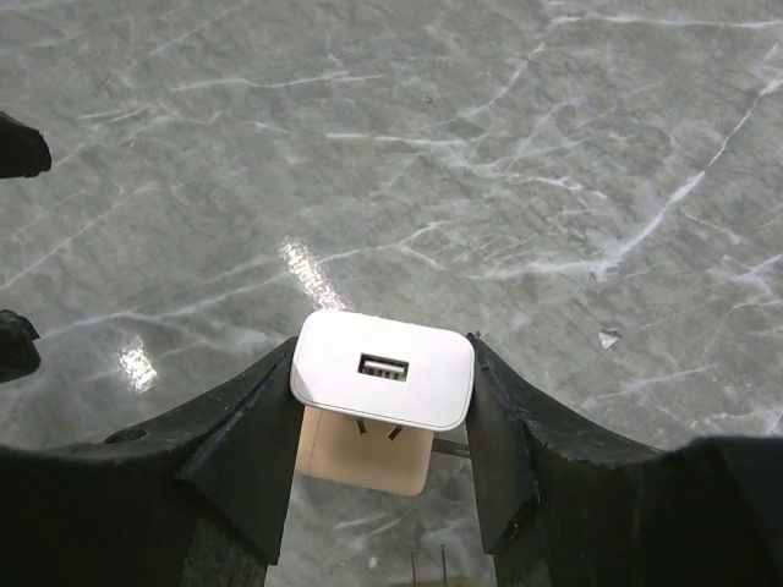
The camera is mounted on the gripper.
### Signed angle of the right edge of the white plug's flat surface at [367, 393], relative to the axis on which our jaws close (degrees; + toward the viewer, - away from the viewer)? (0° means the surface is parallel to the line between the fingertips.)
-2

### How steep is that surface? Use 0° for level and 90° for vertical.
5°.

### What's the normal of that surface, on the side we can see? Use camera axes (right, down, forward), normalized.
[0.01, -0.25, -0.97]

